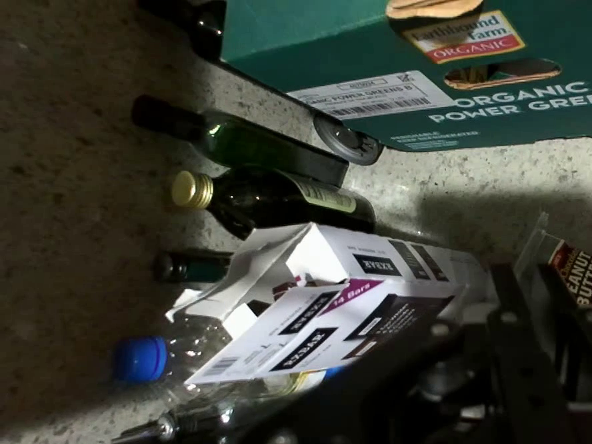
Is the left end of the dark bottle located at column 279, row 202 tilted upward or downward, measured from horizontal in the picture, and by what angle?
upward by 5°

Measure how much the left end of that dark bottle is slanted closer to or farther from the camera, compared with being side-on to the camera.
closer to the camera by 34°

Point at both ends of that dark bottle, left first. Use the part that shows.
column 171, row 192 and column 375, row 210

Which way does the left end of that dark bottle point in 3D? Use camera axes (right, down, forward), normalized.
x=-0.82, y=-0.04, z=-0.57

